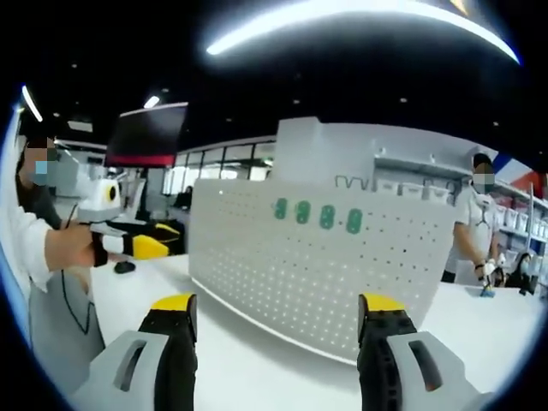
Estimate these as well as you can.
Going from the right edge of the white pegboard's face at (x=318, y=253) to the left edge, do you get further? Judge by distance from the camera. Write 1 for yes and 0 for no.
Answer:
1
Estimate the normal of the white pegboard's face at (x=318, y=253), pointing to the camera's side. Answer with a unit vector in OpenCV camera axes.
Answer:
x=-0.56, y=-0.05, z=-0.83
